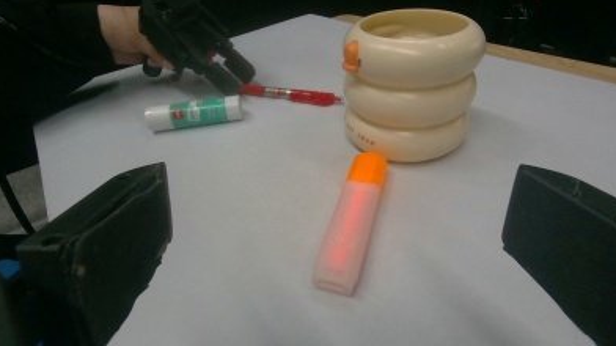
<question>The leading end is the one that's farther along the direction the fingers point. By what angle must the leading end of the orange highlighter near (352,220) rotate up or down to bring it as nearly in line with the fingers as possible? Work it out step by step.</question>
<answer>Ends: upper (373,152); lower (330,292)
Axis, lower to upper (right, down, forward): [0.32, -0.64, 0.70]
Fingers: [-0.02, -0.35, 0.94]
Result: turn it down by 23 degrees</answer>
